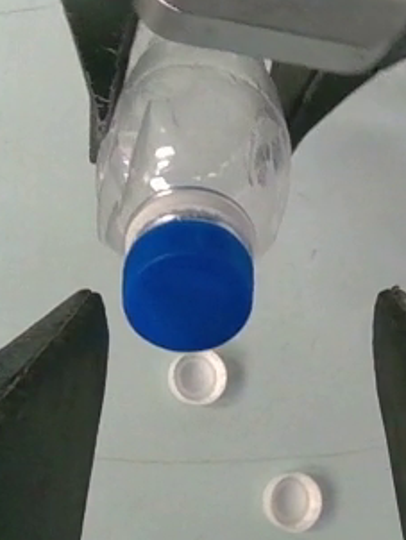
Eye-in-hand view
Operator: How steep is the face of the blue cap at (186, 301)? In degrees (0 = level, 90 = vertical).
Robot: 41°
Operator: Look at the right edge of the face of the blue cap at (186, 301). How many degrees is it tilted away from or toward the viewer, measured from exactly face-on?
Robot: Away by 1°
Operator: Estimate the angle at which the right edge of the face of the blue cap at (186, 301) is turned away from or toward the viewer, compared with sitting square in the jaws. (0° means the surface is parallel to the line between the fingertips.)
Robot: Away by 5°
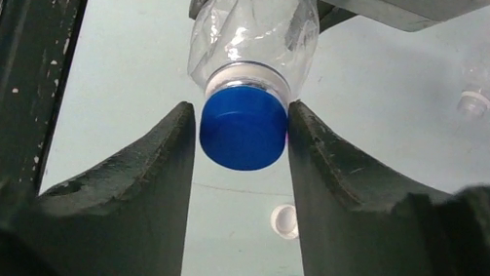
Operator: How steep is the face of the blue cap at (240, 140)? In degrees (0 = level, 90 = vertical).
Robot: 46°
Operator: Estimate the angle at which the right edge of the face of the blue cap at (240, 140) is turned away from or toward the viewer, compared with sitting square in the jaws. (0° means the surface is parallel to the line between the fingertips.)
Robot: Toward by 3°
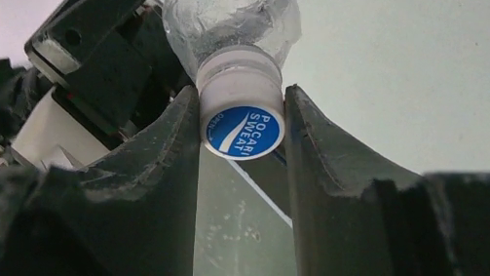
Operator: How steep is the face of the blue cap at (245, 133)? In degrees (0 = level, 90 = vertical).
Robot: 54°
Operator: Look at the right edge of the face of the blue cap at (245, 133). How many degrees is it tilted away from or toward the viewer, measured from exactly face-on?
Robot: Away by 4°
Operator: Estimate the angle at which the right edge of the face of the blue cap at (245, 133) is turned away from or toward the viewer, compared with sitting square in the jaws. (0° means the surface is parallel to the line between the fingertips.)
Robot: Away by 3°
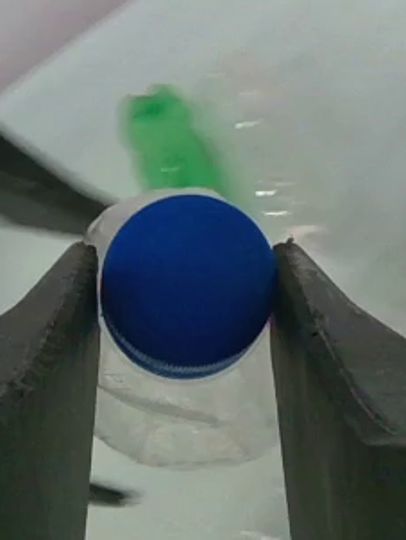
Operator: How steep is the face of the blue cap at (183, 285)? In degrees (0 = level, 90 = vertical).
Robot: 27°
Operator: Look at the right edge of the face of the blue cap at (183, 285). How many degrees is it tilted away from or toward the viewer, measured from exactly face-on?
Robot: Away by 1°
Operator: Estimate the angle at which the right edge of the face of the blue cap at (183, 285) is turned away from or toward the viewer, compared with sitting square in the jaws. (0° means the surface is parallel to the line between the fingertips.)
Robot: Away by 2°
